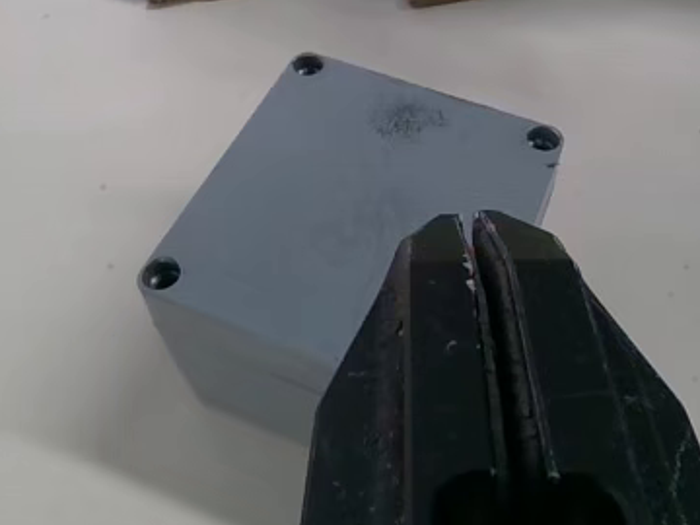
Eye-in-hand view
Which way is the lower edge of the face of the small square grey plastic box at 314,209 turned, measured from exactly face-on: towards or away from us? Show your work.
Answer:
Normal (right, down, forward): [-0.03, -0.51, -0.86]
Result: towards
